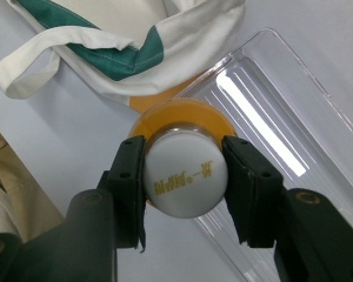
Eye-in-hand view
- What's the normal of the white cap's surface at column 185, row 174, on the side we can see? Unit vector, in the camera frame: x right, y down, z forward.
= x=0.06, y=0.11, z=-0.99
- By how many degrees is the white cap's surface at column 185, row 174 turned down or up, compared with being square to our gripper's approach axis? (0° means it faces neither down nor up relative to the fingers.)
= 11 degrees up
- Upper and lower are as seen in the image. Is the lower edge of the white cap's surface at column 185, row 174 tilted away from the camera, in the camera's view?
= Yes
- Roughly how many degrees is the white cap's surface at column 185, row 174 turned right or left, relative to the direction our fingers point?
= 0 degrees
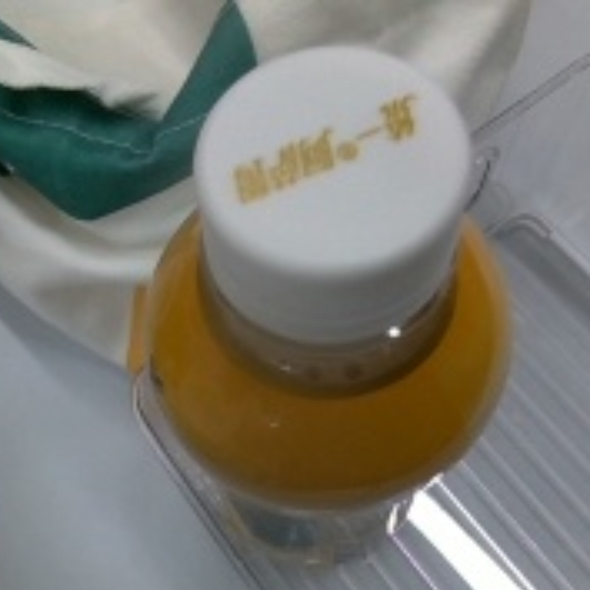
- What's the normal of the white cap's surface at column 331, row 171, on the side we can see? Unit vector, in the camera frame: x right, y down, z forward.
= x=-0.01, y=-0.41, z=-0.91
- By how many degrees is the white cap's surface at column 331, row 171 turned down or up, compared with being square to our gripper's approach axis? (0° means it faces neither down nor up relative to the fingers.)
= 33 degrees up
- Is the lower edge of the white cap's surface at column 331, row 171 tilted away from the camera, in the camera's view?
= No
